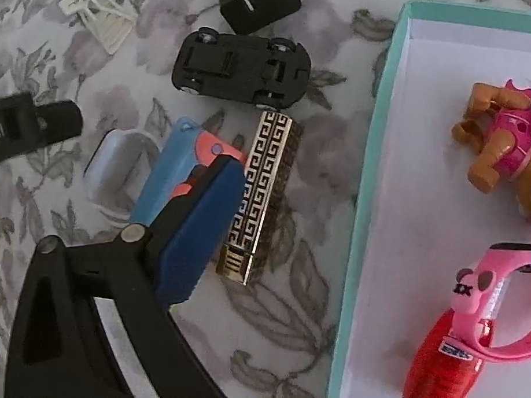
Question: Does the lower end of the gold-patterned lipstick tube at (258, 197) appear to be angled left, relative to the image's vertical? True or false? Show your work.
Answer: Ends: lower (237, 283); upper (283, 112)
Result: True.

